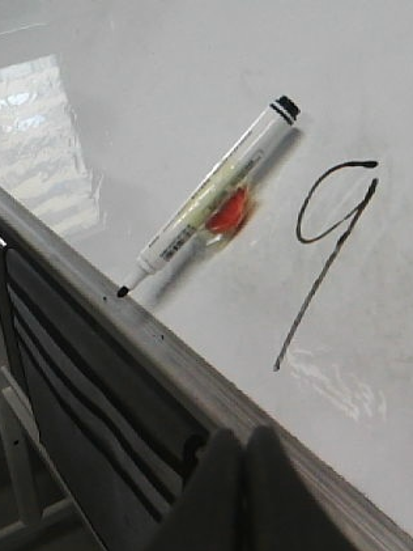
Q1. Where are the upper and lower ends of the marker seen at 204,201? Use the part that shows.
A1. 294,103 and 118,296

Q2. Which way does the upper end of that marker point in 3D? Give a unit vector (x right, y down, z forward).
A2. [0.68, -0.72, -0.14]

